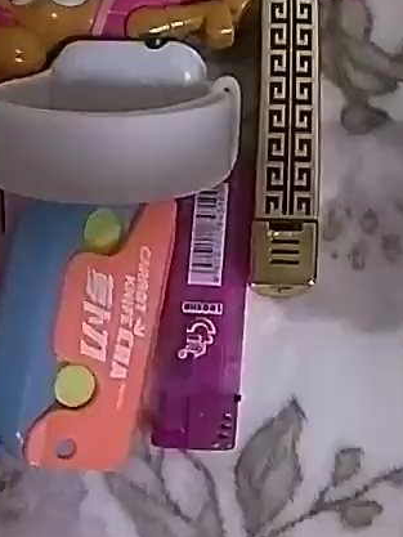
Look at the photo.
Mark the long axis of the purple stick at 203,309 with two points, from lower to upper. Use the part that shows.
185,451 and 220,165
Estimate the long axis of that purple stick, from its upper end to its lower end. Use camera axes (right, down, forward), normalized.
[-0.11, 0.99, -0.10]
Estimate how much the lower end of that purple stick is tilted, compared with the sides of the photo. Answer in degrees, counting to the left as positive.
7
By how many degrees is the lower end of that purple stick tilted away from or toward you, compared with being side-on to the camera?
3 degrees toward
